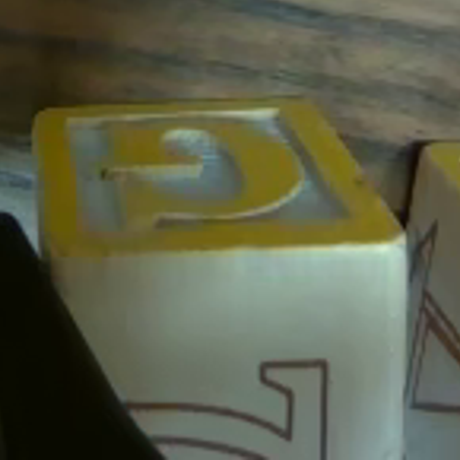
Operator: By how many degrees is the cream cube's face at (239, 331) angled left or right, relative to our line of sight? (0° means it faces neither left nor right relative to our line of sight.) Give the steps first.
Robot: Normal (right, down, forward): x=0.26, y=0.38, z=-0.89
Result: 17 deg right
